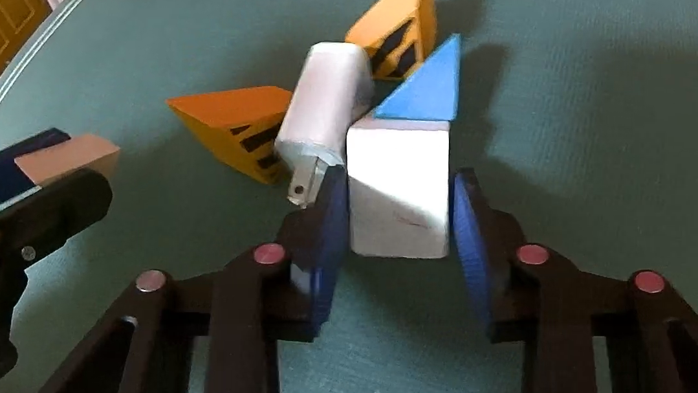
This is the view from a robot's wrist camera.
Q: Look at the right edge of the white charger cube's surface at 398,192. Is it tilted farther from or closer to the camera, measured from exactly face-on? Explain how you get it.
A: Normal (right, down, forward): (-0.26, 0.29, -0.92)
Result: Closer.
